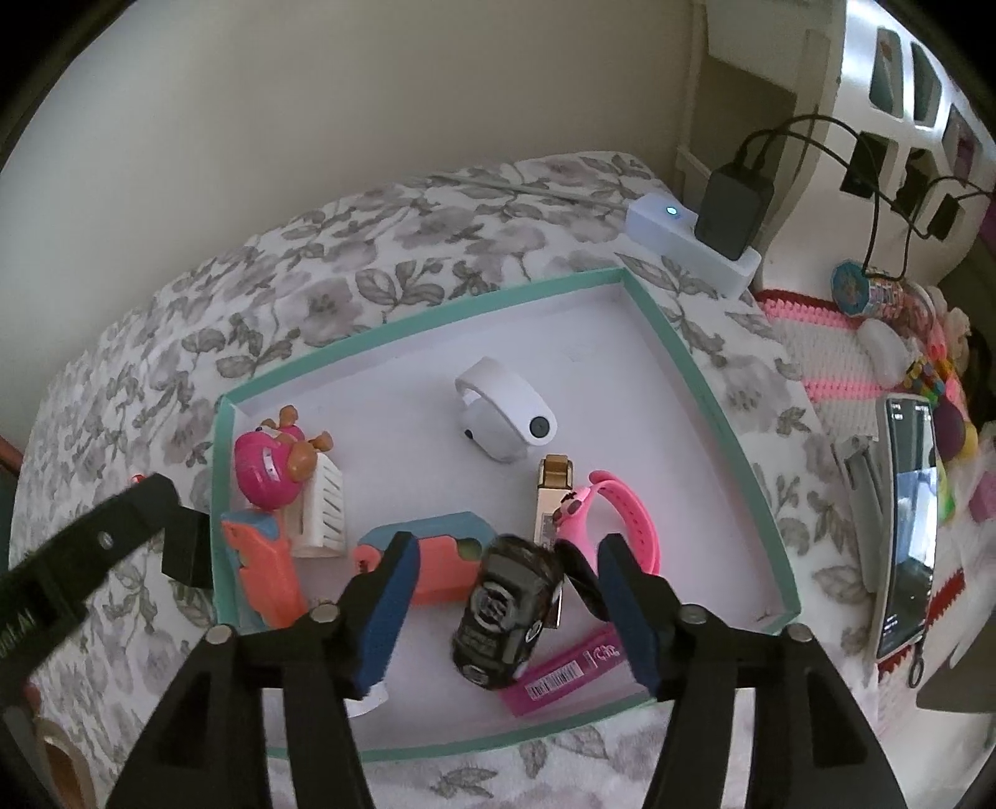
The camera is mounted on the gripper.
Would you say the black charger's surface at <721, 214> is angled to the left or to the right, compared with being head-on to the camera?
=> Left
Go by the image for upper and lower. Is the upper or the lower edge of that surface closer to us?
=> Upper
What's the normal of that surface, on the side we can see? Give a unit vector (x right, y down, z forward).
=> [-0.69, 0.68, -0.26]
